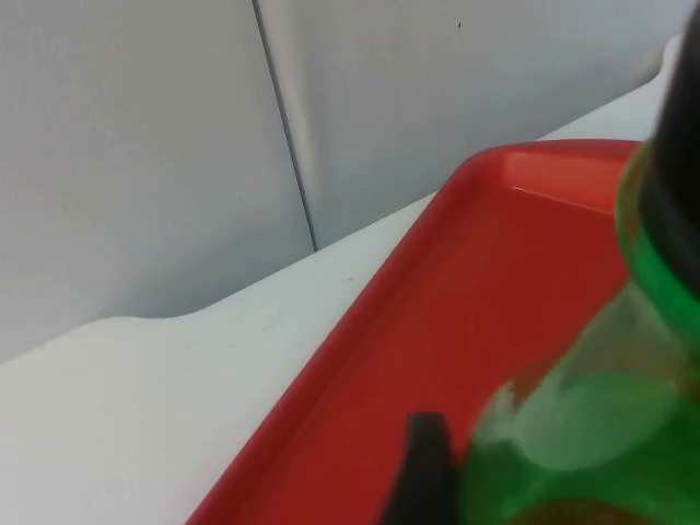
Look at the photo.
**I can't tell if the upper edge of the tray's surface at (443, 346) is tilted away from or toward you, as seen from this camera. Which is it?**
Away from me

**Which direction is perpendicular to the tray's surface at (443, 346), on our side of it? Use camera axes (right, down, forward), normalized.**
x=-0.12, y=-0.67, z=-0.73

